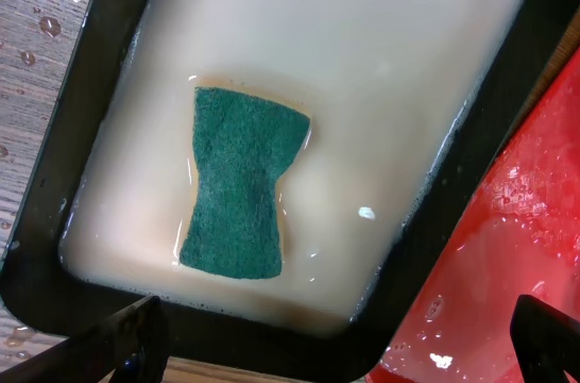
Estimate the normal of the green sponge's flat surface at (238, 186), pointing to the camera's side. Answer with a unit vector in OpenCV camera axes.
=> [0.10, 0.28, -0.95]
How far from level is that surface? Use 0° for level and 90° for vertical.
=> 2 degrees
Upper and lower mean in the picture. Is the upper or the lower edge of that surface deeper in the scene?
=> lower
